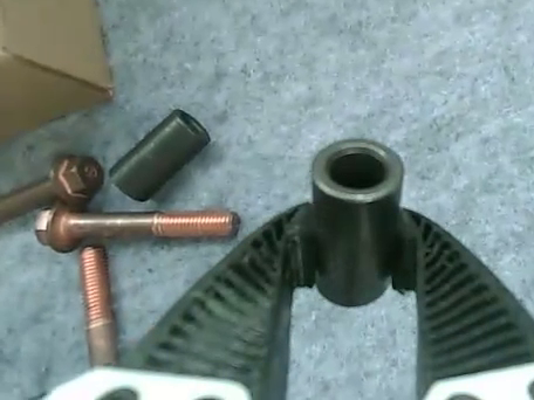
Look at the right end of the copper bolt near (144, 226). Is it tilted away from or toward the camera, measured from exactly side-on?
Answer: Toward
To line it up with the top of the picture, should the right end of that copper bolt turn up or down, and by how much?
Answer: Turn it down by 2 deg
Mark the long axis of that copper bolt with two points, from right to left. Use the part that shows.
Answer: (239, 222) and (35, 230)
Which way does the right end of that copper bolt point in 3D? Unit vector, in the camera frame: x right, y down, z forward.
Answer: x=0.95, y=-0.03, z=-0.32
